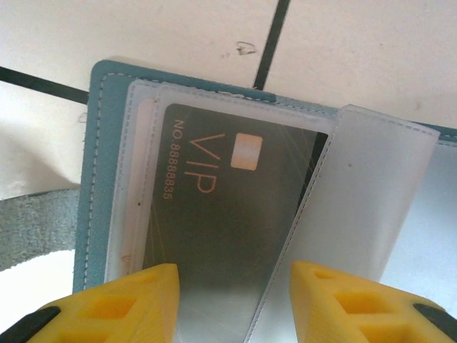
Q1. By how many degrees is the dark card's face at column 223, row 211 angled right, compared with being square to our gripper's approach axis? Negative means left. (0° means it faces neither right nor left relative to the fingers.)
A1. 5

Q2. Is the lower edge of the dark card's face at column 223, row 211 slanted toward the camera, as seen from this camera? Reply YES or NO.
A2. NO

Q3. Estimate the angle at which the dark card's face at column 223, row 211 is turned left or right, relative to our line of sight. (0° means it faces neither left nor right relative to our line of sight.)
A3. 4 deg right

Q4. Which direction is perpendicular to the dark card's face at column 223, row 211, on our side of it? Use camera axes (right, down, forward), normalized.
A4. [0.08, 0.22, -0.97]

